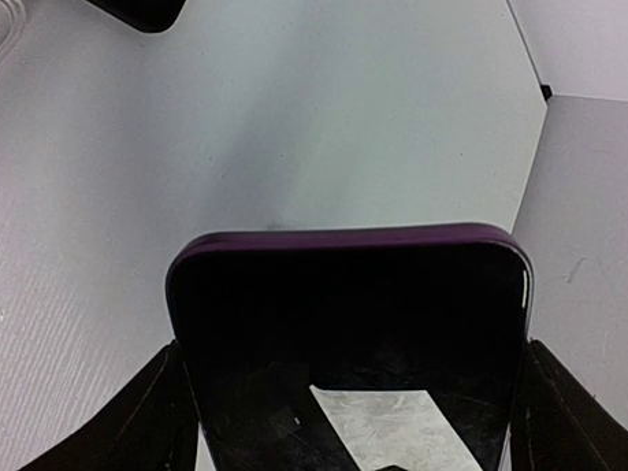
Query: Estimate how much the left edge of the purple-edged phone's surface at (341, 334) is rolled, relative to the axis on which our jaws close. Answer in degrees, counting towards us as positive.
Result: -1
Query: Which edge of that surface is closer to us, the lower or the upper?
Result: The upper edge
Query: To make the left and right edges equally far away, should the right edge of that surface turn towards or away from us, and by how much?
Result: Turn it 3° away from us
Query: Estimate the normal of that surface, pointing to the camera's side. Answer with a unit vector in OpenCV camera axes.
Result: [-0.10, 0.35, -0.93]
